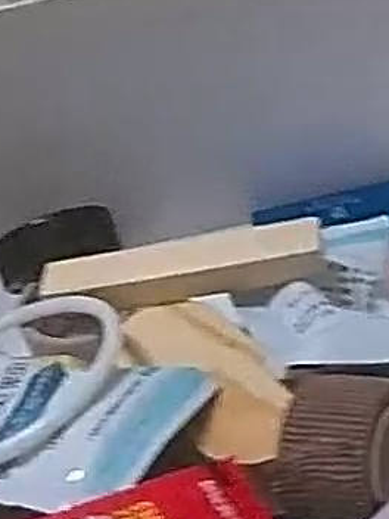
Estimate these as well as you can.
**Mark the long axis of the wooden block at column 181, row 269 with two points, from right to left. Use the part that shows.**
column 322, row 248 and column 40, row 288

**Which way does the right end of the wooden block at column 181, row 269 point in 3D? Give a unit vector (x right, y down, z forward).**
[0.97, -0.14, -0.18]

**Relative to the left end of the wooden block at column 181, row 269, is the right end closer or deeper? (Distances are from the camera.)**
closer

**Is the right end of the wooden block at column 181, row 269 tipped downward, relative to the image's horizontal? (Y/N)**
N

